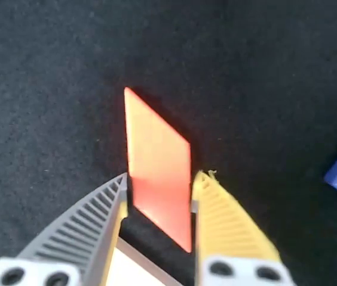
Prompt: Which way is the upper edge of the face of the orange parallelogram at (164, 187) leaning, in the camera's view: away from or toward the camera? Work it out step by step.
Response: Normal (right, down, forward): [-0.07, 0.20, -0.98]
Result: toward the camera

